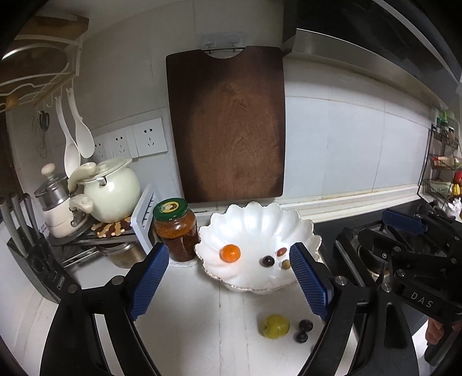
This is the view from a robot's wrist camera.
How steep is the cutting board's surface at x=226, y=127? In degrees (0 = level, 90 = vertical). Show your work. Normal (right, down, forward): x=0.04, y=0.44, z=-0.89
Up: x=-0.09, y=-0.88, z=-0.47
Result: 89°
